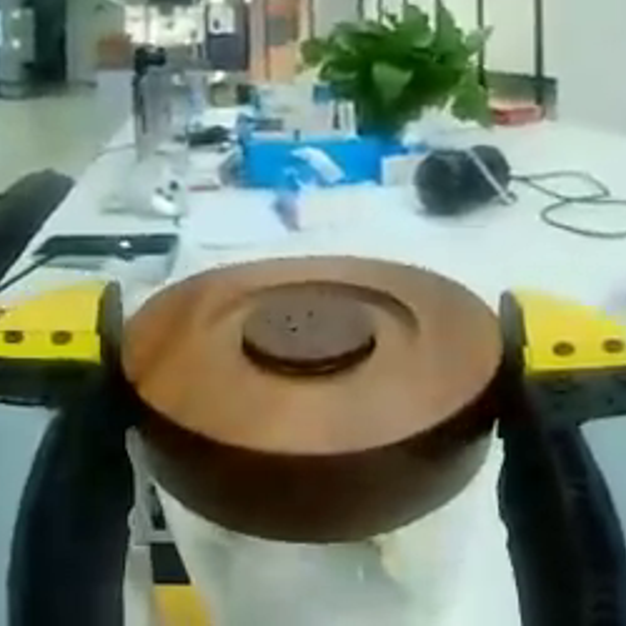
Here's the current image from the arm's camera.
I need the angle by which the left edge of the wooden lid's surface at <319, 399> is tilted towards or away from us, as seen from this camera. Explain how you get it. Normal (right, down, forward): [-0.03, -0.77, -0.64]
Result: 2 degrees away from us
